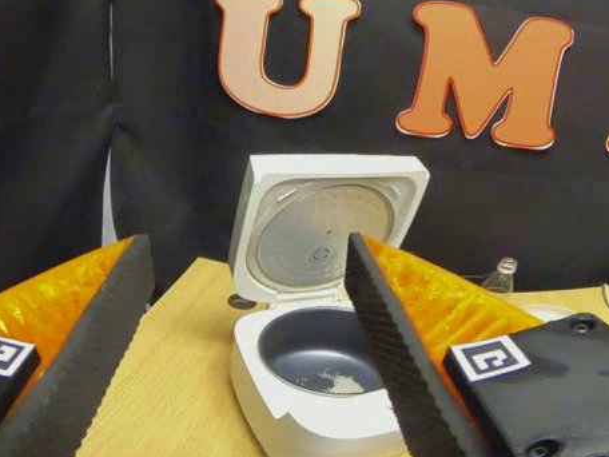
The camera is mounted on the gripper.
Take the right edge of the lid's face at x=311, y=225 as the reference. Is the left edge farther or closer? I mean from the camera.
Closer
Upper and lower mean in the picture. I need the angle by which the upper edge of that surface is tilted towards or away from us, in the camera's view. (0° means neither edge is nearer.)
40° towards us
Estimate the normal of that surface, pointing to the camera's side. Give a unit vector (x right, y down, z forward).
[0.35, 0.60, -0.72]
